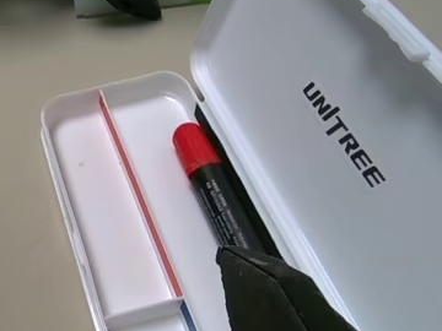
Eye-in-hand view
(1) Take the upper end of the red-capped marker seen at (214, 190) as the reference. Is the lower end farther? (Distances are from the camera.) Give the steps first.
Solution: Ends: lower (247, 257); upper (182, 124)
Axis, upper to lower (right, down, forward): x=0.38, y=0.76, z=-0.53
Result: No
